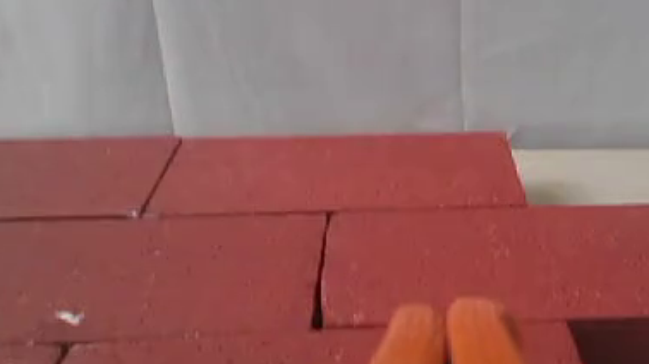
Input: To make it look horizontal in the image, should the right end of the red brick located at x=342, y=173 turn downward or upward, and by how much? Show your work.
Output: Ends: right x=523, y=166; left x=149, y=181
Result: turn it 2° down
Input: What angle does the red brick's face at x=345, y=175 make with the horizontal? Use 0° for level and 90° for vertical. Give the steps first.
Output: Normal (right, down, forward): x=-0.05, y=-0.89, z=-0.45
Up: x=-0.06, y=-0.89, z=-0.45
Result: 0°
